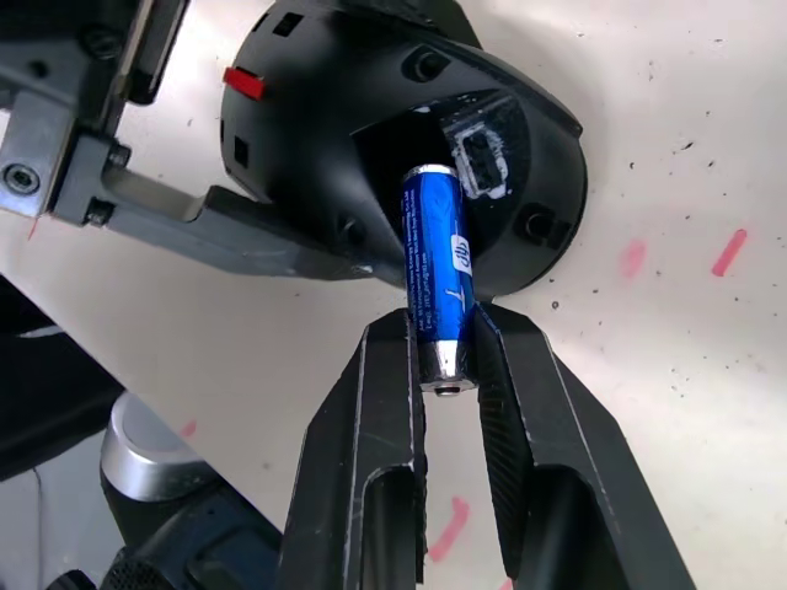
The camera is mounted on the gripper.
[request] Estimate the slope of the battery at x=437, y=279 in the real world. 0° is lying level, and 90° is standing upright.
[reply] 17 degrees
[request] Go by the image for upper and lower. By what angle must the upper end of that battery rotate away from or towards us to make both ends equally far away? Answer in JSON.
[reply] {"turn": "towards", "degrees": 20}
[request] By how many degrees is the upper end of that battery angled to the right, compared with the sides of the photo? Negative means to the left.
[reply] -4
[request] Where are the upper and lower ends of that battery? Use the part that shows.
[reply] x=429, y=164 and x=444, y=394
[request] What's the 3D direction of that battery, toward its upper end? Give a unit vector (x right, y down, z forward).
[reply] x=-0.03, y=-0.95, z=0.31
